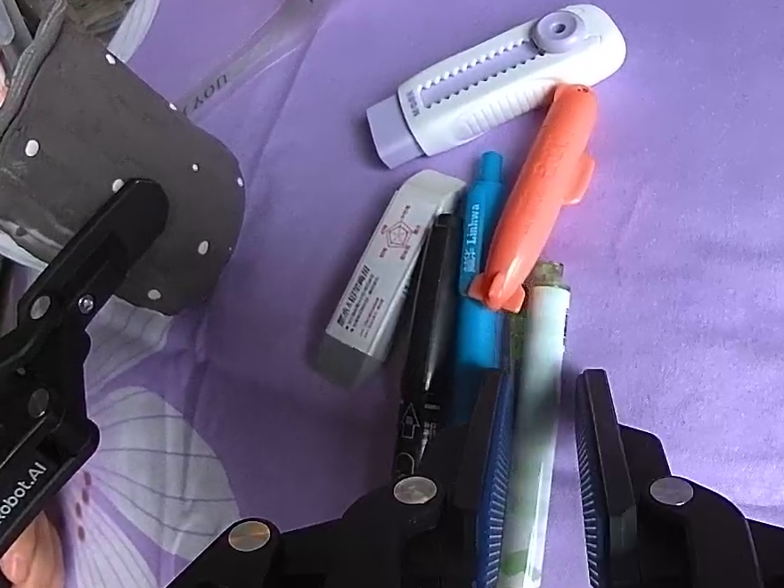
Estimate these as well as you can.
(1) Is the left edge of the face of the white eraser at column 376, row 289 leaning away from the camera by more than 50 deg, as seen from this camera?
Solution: no
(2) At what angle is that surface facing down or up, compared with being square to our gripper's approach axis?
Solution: up by 34 deg
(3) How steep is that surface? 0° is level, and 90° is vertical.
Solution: 2 deg
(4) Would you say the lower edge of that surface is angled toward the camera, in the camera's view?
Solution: yes
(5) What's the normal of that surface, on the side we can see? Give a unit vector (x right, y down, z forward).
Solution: x=-0.40, y=-0.24, z=-0.88
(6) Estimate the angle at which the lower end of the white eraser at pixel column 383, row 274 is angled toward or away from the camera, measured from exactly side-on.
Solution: toward the camera by 7 deg
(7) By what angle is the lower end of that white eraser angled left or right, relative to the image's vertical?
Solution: left by 23 deg
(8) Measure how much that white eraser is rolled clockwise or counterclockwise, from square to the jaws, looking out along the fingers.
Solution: clockwise by 23 deg
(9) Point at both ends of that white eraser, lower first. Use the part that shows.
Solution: column 339, row 385 and column 432, row 165
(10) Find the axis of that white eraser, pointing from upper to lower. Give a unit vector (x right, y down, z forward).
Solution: x=-0.39, y=0.92, z=-0.08
